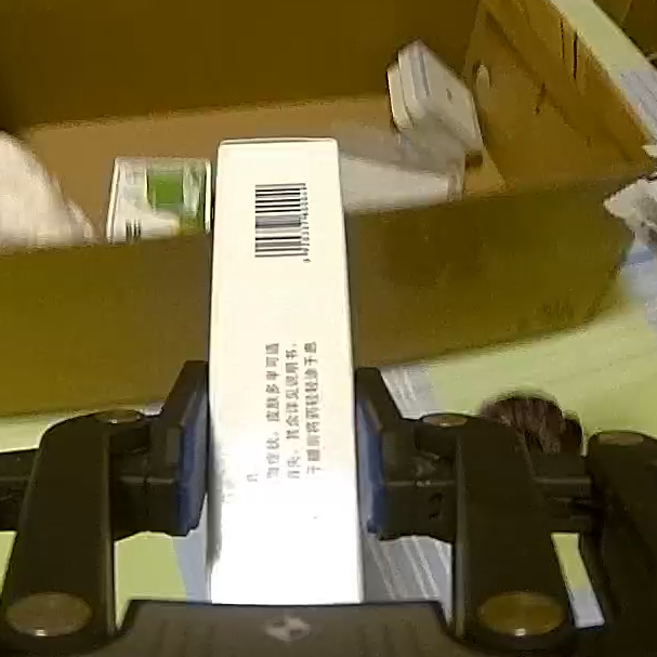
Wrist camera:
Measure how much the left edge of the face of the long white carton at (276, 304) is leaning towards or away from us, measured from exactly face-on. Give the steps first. Normal (right, down, forward): [0.00, -0.42, -0.91]
Result: away from us by 4 degrees
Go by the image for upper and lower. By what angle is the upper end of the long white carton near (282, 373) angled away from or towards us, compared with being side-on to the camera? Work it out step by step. Ends: upper (281, 138); lower (283, 605)
Axis, lower to upper (right, down, forward): [-0.03, -0.92, 0.39]
Result: away from us by 22 degrees
